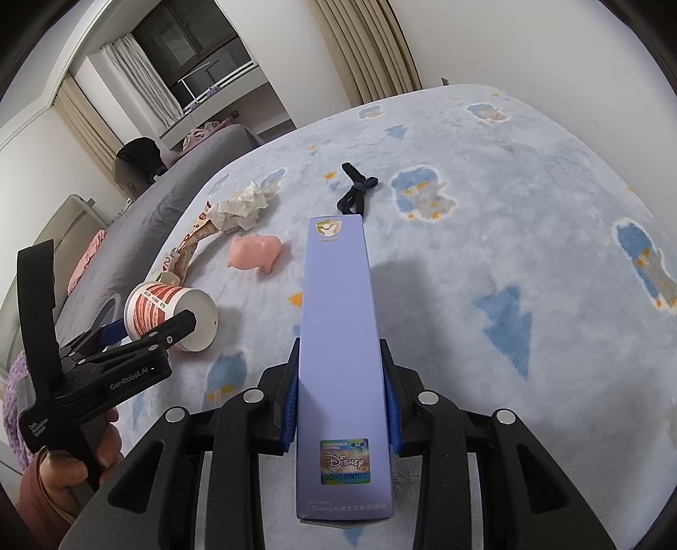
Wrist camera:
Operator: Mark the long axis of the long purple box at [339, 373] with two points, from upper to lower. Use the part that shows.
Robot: [336, 215] and [343, 526]
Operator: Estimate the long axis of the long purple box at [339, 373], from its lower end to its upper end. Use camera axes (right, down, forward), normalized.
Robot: [-0.02, -0.75, 0.66]
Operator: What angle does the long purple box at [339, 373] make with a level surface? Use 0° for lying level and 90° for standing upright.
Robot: 1°
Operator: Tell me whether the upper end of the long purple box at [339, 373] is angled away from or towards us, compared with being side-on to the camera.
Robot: away
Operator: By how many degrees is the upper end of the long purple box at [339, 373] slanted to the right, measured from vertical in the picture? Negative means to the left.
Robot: -1
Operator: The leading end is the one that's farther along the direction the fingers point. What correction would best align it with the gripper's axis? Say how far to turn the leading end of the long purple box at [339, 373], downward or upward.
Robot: turn it down by 37°
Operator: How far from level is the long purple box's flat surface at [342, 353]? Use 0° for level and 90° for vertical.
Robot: 19°
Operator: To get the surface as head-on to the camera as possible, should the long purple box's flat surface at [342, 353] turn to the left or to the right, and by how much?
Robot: turn it right by 3°
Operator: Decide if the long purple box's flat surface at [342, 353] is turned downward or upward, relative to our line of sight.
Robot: up
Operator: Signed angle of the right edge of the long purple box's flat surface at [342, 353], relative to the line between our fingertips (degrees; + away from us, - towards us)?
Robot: -4
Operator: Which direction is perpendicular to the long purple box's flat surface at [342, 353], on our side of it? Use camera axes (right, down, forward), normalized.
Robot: [-0.06, -0.65, -0.76]
